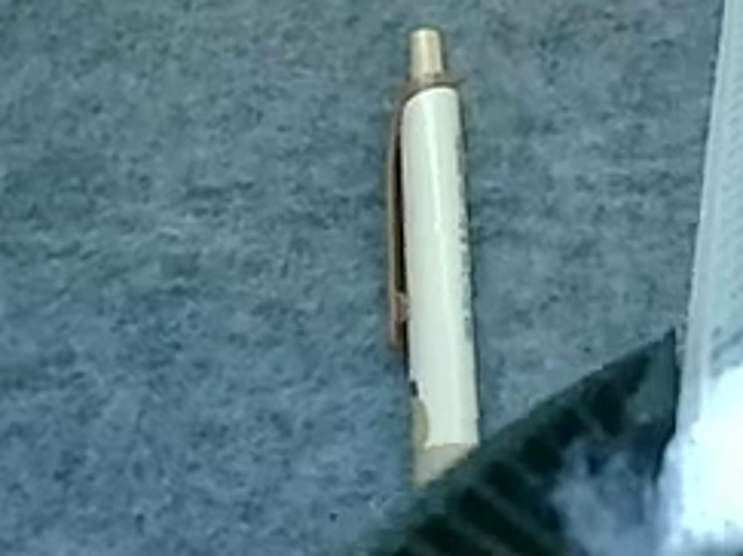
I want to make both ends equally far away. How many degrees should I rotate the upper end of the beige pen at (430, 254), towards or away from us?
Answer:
Turn it 19 degrees towards us.
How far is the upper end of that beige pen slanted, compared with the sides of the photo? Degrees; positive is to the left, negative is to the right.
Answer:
3
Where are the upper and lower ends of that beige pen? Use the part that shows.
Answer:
(418, 29) and (443, 482)
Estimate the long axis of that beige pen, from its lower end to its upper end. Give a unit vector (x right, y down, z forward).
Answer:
x=-0.04, y=-0.95, z=0.31
